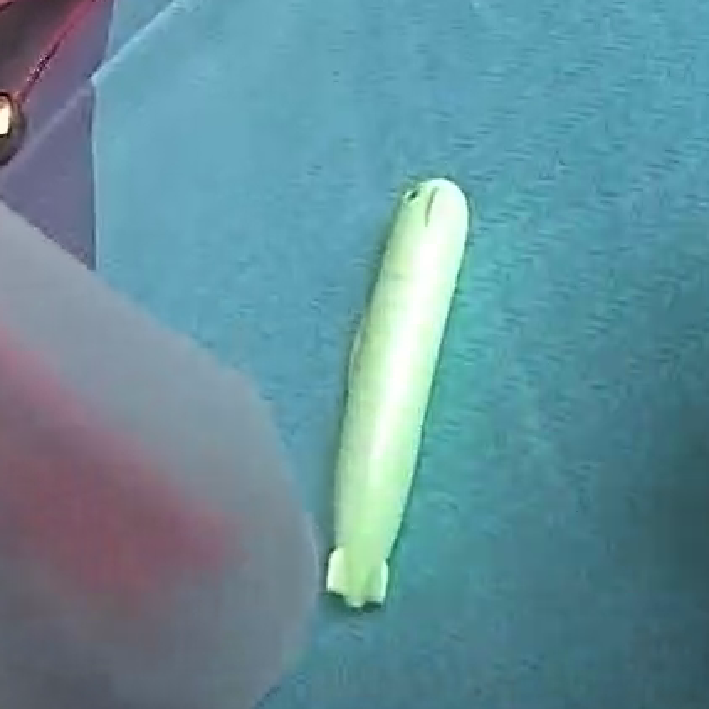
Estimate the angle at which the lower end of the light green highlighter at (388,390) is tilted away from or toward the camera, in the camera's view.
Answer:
11 deg toward
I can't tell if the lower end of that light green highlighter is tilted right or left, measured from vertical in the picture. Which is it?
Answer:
Left
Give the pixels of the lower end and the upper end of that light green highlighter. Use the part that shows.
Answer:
(353,606) and (444,179)
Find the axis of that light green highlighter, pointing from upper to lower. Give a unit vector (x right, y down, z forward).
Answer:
(-0.25, 0.94, -0.21)
